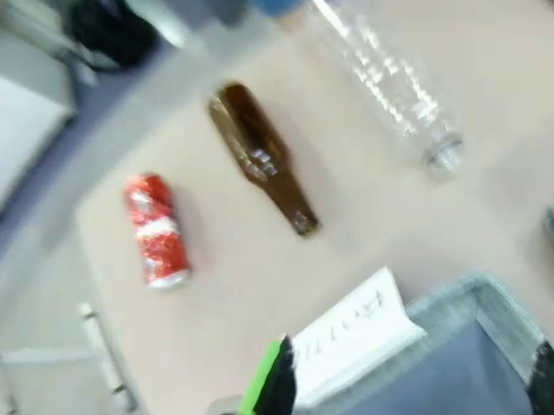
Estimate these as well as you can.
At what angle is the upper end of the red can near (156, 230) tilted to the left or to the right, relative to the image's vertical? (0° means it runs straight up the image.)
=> to the left by 14°
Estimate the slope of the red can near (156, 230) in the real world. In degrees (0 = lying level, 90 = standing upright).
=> 1°
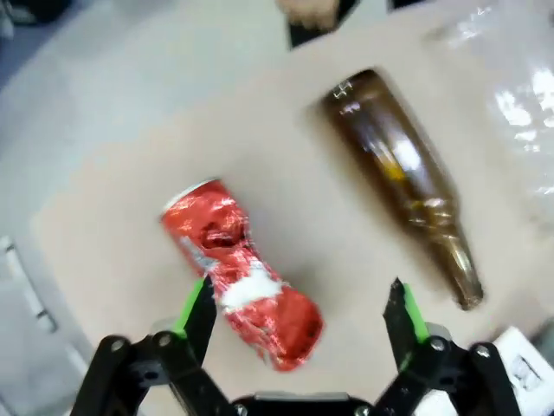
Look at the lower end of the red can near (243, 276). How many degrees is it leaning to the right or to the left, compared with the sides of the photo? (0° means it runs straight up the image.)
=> to the right by 35°
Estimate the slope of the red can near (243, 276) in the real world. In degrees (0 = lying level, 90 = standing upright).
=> 1°
